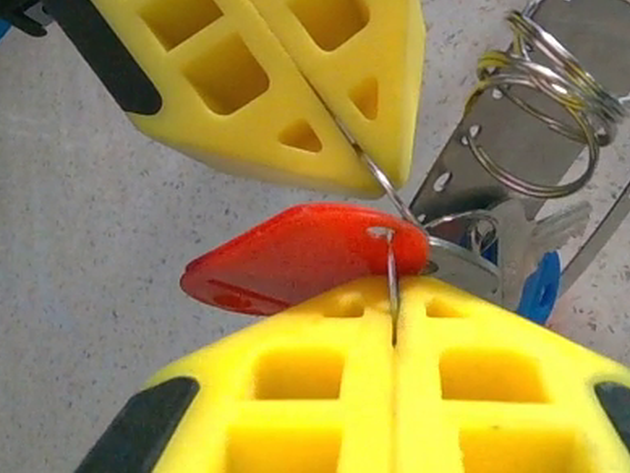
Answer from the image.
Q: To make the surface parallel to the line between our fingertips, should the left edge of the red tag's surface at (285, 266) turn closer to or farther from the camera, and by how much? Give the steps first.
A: Normal (right, down, forward): x=-0.13, y=0.87, z=-0.47
Line between the fingertips: x=0.99, y=0.02, z=-0.13
Result: Turn it closer to the camera by 3°.
